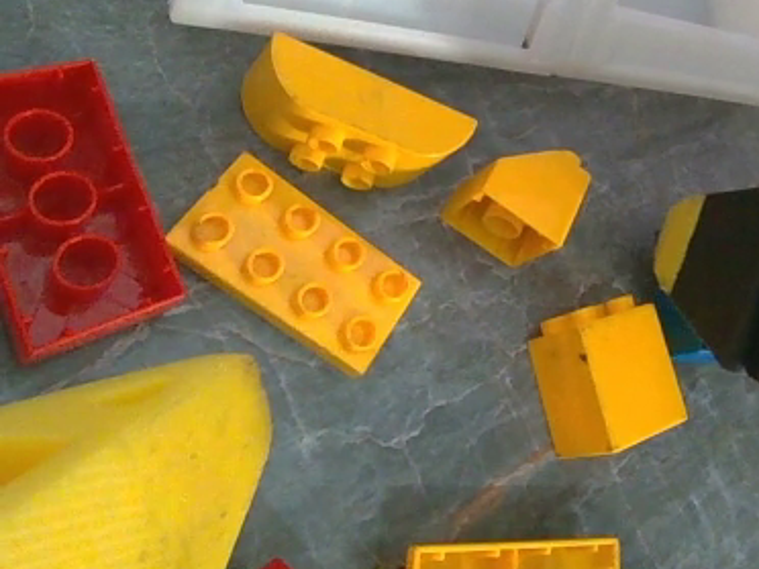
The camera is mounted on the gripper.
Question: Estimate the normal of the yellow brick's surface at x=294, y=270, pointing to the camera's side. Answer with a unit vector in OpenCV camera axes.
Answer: (0.36, -0.18, -0.92)

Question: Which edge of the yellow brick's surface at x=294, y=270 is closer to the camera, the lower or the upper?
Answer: the lower edge

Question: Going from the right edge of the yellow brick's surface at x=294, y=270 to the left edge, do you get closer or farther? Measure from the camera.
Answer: closer

